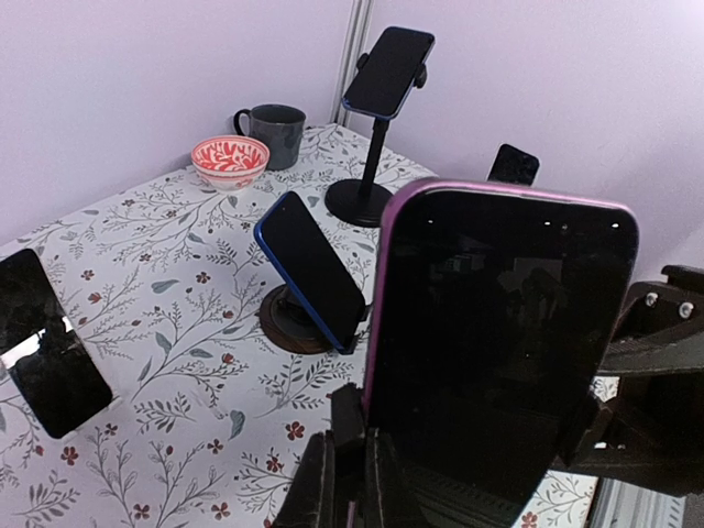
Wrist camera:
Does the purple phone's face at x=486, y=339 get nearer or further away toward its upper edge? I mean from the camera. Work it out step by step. Normal (right, down, forward): [0.08, 0.34, -0.94]
Result: nearer
